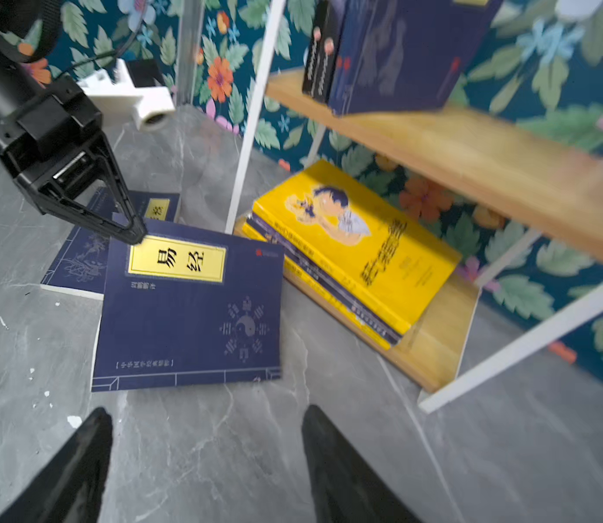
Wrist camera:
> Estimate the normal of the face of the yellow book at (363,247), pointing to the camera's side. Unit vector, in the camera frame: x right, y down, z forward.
(0.32, -0.62, -0.72)
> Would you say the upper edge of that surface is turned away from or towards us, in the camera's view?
away
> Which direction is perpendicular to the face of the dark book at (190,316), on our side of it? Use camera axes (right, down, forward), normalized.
(0.61, -0.12, -0.78)
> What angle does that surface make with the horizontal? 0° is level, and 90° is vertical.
36°
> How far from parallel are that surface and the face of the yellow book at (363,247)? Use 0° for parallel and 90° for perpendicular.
34°
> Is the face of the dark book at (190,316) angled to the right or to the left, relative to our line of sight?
right
